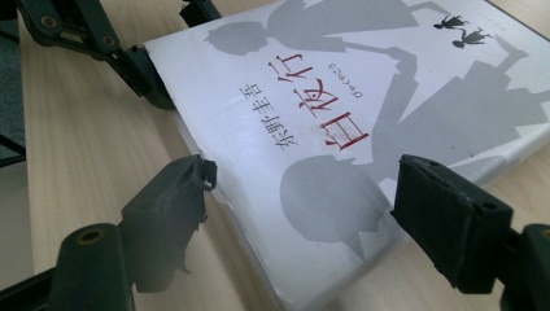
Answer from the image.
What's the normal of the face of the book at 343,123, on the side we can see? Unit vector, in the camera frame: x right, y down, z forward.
x=0.06, y=-0.45, z=-0.89
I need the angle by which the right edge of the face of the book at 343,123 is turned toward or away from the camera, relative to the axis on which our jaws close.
Away from the camera by 3 degrees.
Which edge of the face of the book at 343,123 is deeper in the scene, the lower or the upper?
The upper edge.
